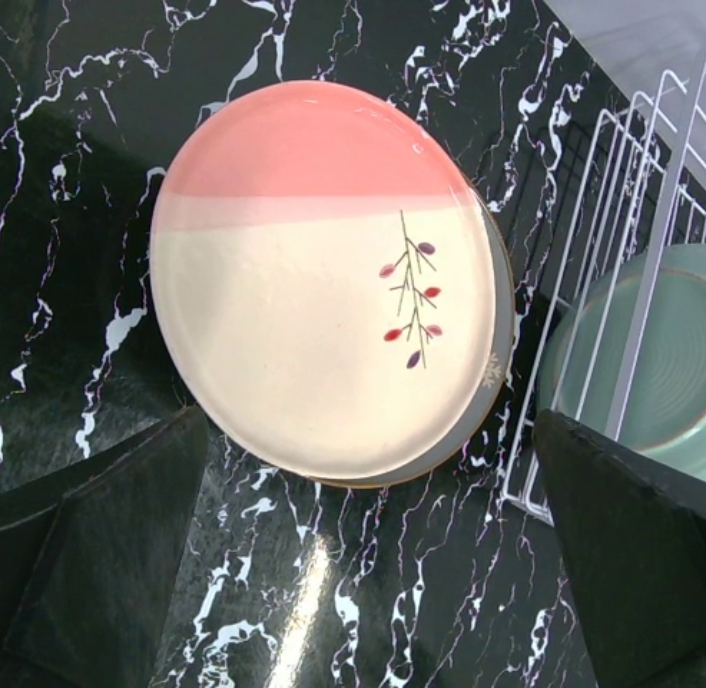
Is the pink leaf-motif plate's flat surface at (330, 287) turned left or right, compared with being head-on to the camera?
right

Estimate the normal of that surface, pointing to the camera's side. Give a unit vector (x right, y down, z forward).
x=0.54, y=-0.03, z=-0.84

